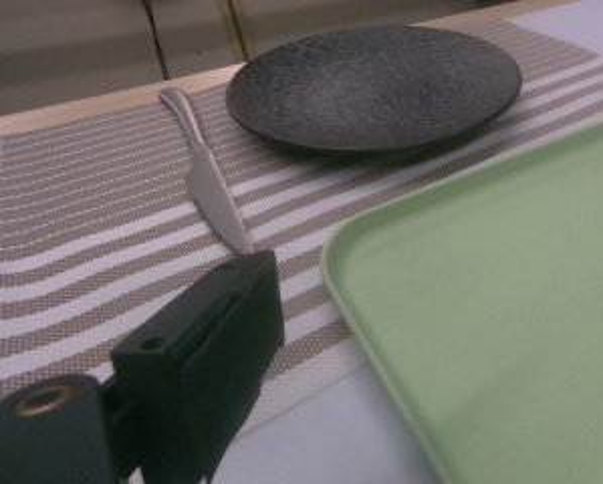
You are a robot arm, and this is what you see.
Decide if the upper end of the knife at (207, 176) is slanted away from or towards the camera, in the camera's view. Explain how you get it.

Ends: upper (176, 87); lower (235, 257)
Axis, lower to upper (right, down, forward): (-0.31, -0.61, 0.73)
Result: away

